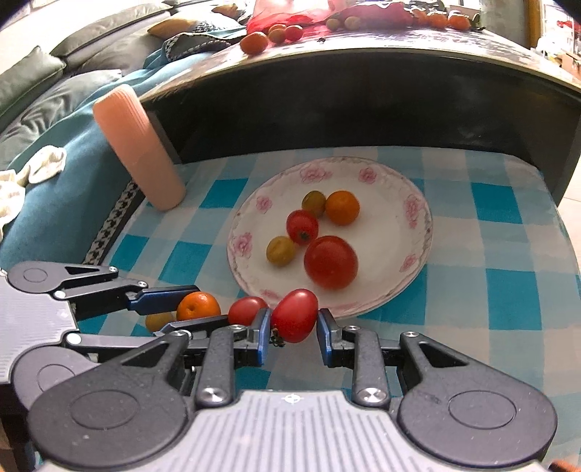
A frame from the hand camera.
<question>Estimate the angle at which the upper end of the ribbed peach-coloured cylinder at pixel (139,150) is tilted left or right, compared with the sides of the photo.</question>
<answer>Left by 30 deg</answer>
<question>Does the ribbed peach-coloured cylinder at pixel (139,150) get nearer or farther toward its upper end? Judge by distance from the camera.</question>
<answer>Nearer</answer>
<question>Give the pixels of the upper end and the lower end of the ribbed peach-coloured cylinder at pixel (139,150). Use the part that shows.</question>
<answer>(107,92) and (174,207)</answer>
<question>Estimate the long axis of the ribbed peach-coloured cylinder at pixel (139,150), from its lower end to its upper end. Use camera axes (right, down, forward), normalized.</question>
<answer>x=-0.19, y=-0.63, z=-0.75</answer>
